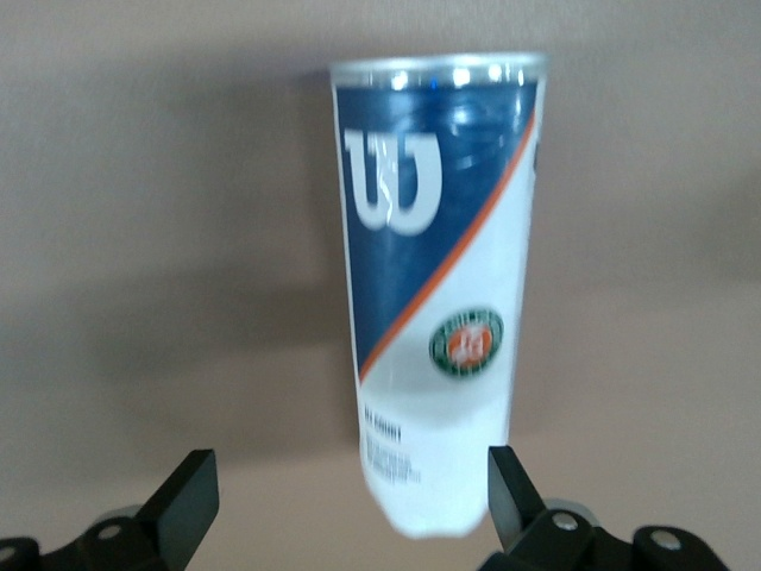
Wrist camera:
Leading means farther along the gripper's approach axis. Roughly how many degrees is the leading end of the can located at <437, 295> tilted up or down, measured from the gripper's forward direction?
down by 71°
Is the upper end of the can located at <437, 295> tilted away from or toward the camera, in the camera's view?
toward the camera
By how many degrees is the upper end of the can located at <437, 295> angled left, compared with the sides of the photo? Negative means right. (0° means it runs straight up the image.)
-2
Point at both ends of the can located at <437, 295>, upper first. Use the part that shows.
<445, 55> and <428, 538>
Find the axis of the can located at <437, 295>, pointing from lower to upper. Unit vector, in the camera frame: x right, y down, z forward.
(-0.02, -0.90, -0.44)
